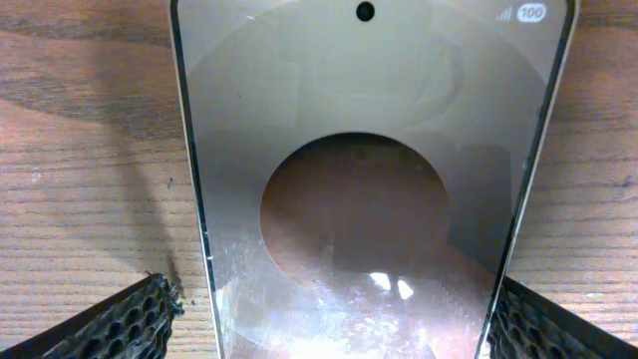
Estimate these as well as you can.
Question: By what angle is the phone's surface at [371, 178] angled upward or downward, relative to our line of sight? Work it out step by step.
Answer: Normal (right, down, forward): x=-0.02, y=0.37, z=-0.93
Result: 22° downward

